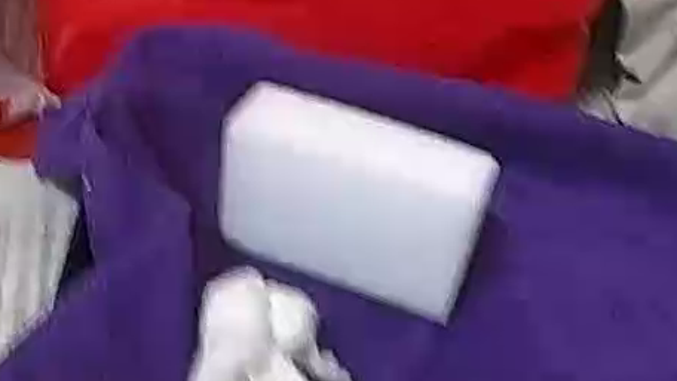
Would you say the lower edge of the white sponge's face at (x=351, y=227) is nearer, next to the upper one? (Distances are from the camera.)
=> no
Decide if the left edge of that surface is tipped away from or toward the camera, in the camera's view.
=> away
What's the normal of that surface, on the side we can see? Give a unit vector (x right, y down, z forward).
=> x=-0.29, y=0.48, z=-0.83
